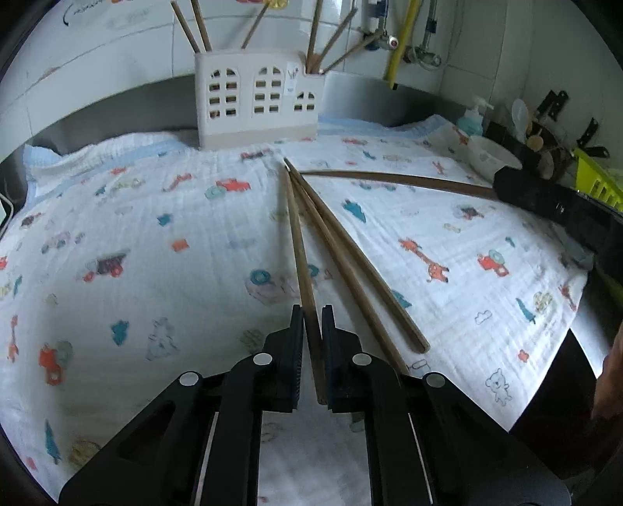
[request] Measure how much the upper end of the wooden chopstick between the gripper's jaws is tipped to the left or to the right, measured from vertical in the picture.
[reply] left by 9°
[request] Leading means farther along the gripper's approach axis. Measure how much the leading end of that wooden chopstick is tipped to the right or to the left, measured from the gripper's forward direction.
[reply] left by 10°
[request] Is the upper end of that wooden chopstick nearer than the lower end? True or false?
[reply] false
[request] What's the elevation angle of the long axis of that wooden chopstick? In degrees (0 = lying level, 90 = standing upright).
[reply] 0°
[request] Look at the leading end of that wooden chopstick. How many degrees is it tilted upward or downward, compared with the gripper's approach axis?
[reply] up by 31°
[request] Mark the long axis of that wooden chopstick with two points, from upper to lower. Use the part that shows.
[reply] (287, 171) and (325, 404)
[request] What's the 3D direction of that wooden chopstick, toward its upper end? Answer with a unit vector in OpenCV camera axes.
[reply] (-0.15, -0.72, 0.67)
